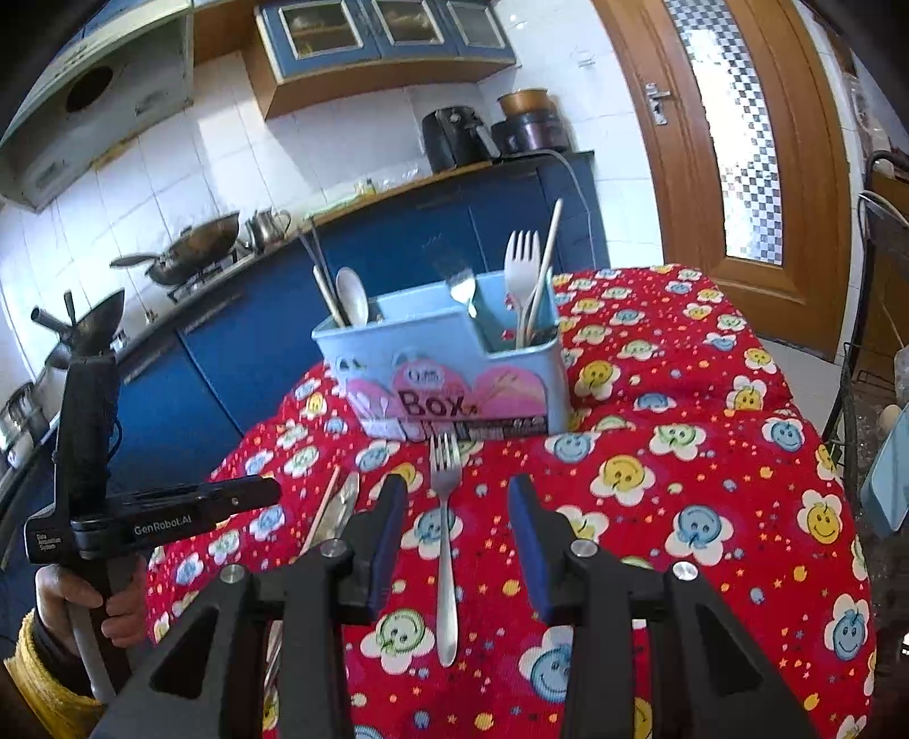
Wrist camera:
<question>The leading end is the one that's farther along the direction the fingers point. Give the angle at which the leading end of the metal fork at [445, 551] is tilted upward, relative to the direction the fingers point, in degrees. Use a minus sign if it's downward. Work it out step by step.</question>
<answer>Ends: upper [445, 434]; lower [447, 667]
Axis, lower to upper (right, down, forward): x=-0.02, y=-0.50, z=0.87
Fingers: x=0.00, y=-0.18, z=0.98
Result: 19</answer>
